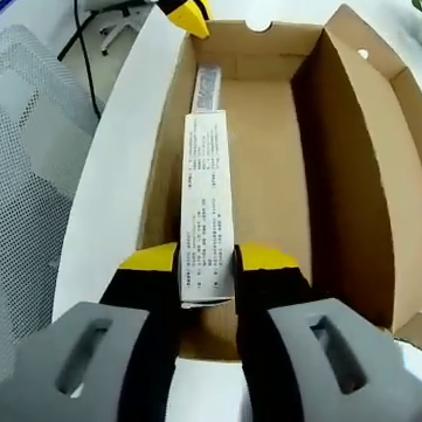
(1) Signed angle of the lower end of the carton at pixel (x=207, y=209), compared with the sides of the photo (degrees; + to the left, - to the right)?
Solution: 0
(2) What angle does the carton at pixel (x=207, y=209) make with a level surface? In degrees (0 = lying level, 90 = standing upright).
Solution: 1 degree
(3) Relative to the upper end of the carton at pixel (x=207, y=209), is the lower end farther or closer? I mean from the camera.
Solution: Closer
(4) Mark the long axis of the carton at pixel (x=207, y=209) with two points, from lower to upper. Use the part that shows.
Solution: (x=207, y=307) and (x=207, y=110)
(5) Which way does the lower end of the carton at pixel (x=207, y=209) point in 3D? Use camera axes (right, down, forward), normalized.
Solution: (0.01, 0.95, -0.30)
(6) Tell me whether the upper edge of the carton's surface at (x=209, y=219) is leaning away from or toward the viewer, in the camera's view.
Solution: Away from the viewer
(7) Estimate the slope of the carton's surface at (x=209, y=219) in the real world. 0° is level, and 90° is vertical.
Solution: 2 degrees
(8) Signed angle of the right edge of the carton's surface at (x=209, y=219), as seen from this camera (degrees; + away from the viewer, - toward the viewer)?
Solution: -2
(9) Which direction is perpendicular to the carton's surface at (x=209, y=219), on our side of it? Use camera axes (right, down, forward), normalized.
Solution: (-0.03, -0.31, -0.95)
